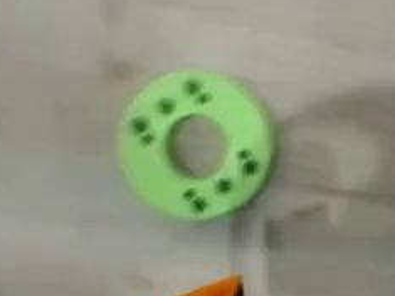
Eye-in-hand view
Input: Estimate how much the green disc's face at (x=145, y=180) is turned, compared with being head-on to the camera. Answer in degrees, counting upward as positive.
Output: -3
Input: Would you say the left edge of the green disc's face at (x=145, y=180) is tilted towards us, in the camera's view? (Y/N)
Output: N
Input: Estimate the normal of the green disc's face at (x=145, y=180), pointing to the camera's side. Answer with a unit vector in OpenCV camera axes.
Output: [-0.18, 0.00, -0.98]
